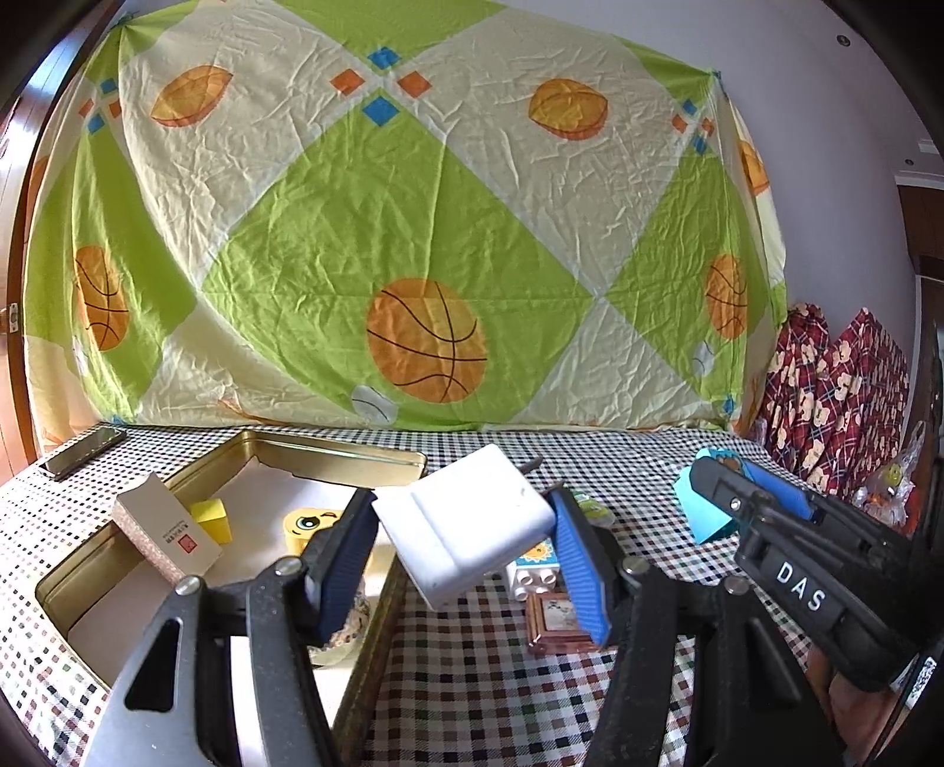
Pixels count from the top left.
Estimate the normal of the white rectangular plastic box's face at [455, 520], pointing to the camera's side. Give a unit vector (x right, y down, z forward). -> (0.02, -0.74, -0.67)
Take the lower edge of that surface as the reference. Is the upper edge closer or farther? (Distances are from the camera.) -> Farther
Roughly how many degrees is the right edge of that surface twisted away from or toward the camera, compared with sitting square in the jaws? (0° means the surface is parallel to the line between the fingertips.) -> Toward by 1°
